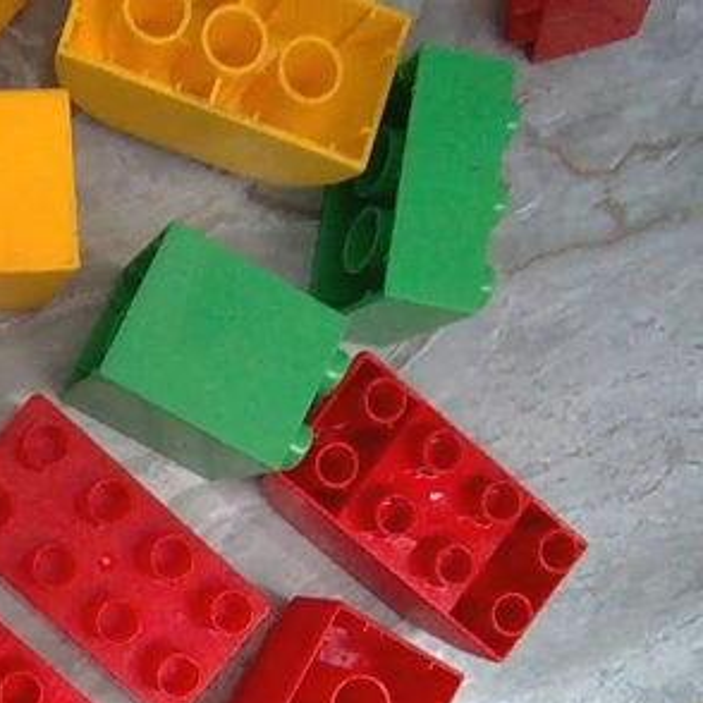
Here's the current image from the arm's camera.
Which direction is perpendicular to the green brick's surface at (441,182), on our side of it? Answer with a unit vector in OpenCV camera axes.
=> x=0.48, y=-0.18, z=-0.86
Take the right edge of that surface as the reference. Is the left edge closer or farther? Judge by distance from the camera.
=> Closer.
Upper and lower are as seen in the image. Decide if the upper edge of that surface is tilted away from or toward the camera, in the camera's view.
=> Away from the camera.
